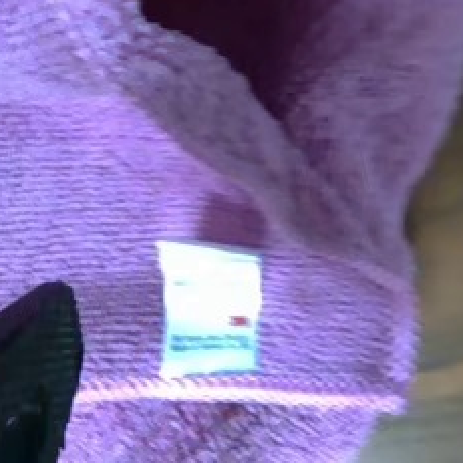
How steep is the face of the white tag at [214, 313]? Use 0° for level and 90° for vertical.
3°.
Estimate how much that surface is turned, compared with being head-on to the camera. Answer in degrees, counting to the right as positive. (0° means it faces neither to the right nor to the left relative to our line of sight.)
-11
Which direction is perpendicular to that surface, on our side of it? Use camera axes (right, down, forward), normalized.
[-0.17, 0.07, -0.98]
